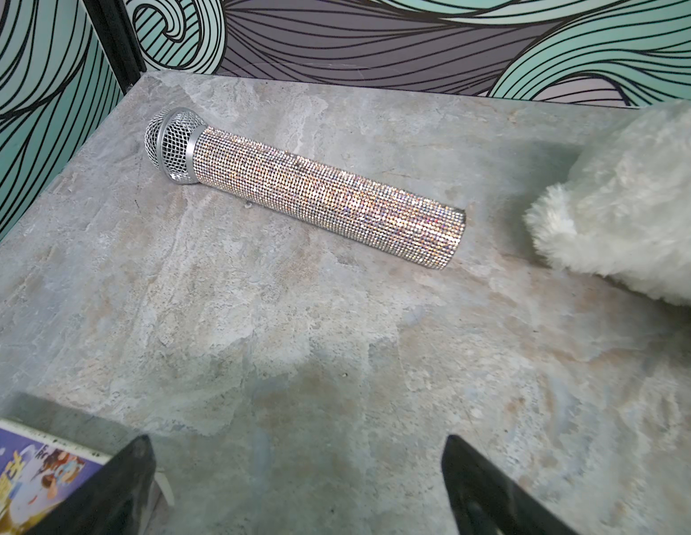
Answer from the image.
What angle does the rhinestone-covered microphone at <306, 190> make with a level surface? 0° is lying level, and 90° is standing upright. 2°
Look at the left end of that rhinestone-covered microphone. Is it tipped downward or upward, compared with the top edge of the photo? Up
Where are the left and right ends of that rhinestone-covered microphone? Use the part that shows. <144, 134> and <459, 243>
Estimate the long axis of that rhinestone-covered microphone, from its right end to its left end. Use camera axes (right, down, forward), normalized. [-0.94, -0.35, 0.05]
